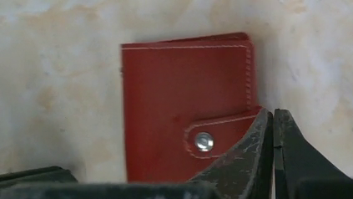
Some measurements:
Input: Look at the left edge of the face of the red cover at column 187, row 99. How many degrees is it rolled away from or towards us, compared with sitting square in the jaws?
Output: away by 10 degrees
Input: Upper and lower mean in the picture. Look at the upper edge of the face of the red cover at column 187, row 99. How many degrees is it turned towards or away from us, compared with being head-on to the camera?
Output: towards by 5 degrees
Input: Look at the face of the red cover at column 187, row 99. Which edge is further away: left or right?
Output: left
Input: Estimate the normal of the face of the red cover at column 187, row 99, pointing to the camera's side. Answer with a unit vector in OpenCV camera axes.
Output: [-0.44, 0.08, -0.89]
